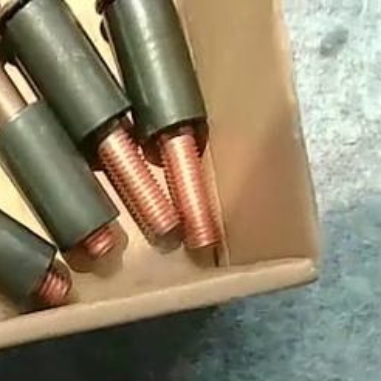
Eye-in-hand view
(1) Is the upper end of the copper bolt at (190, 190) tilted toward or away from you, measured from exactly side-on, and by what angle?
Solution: away by 8 deg
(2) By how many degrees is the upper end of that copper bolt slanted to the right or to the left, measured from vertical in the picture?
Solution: left by 18 deg
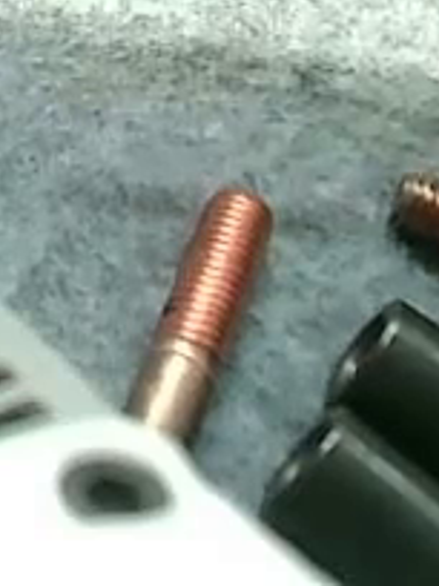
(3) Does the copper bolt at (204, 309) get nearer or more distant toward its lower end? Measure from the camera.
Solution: nearer
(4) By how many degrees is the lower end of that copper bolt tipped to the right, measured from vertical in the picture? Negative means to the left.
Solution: -22
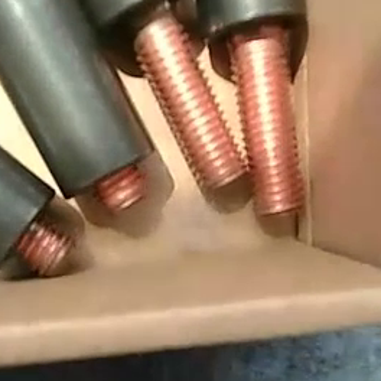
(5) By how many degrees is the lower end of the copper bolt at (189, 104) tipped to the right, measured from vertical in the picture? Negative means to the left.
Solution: 24
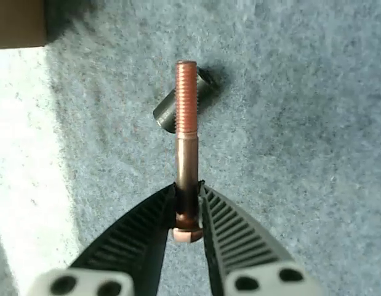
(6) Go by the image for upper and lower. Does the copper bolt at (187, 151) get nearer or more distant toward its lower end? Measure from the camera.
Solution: more distant
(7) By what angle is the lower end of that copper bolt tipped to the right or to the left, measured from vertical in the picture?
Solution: 0 deg
